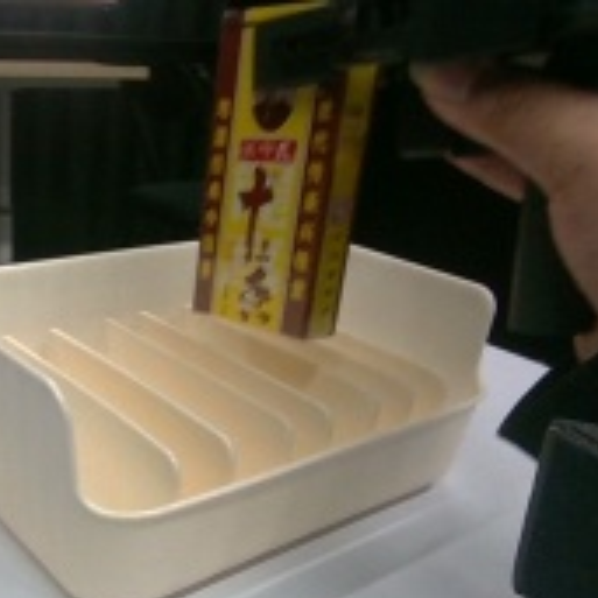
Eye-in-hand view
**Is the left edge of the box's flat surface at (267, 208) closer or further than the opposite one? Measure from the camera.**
further

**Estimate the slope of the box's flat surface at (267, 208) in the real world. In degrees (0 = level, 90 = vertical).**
86 deg

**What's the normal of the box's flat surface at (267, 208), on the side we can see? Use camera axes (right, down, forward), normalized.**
[-0.58, 0.07, -0.81]

